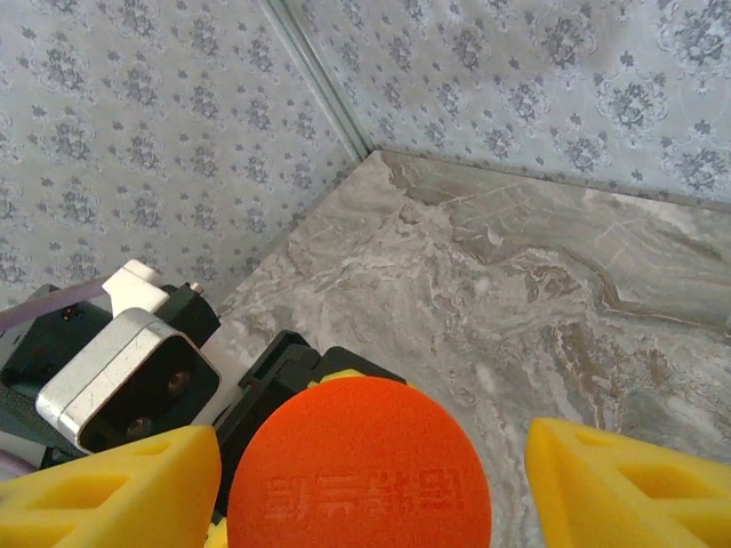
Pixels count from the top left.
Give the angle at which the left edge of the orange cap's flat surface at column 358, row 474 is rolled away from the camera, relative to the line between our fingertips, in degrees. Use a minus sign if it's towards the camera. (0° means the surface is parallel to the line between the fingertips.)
2
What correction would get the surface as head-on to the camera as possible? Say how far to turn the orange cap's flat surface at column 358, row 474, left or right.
Turn it right by 4°
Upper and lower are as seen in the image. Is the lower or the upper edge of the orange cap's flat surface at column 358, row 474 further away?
Upper
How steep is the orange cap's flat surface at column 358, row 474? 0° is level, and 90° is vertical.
26°
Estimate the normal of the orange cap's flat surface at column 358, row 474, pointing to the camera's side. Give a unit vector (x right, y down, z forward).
(-0.05, -0.56, -0.82)
